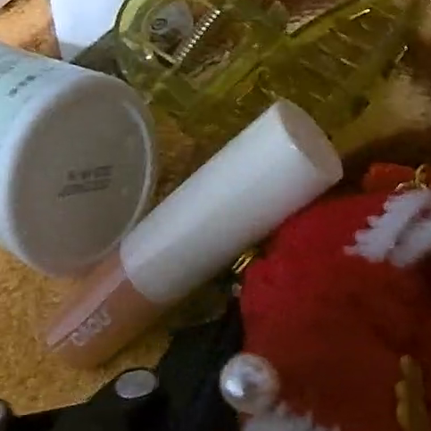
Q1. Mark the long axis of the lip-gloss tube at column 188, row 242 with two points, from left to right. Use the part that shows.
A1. column 60, row 356 and column 321, row 130

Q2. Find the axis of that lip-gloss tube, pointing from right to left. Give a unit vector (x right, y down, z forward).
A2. [-0.66, 0.56, 0.51]

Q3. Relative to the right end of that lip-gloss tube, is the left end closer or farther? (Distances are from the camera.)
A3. farther

